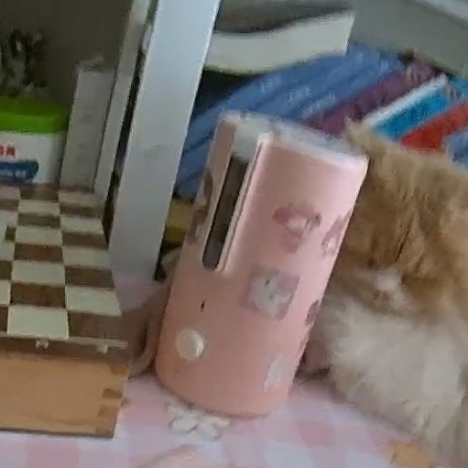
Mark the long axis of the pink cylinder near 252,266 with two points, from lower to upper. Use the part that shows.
213,411 and 291,123

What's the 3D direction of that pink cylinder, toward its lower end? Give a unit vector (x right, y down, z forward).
(-0.23, 0.93, 0.30)

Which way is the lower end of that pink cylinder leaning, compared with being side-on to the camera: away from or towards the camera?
away from the camera

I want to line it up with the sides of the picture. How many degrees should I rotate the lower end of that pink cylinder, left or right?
turn it right by 15°

